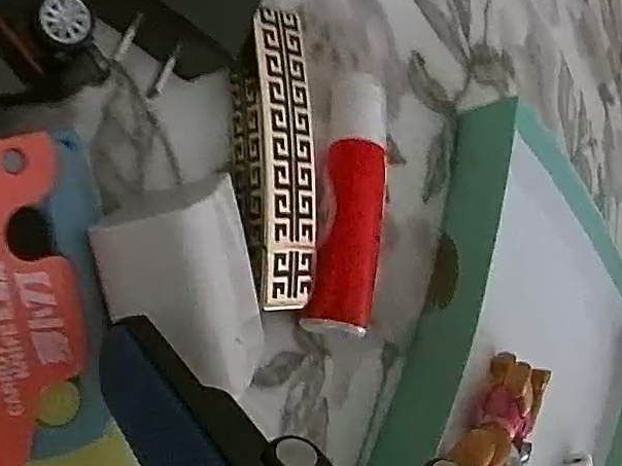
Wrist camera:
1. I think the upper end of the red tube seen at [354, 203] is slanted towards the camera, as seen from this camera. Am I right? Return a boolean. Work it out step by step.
Ends: upper [361, 73]; lower [334, 332]
Axis, lower to upper (right, down, forward): (0.14, -0.93, 0.33)
Result: false
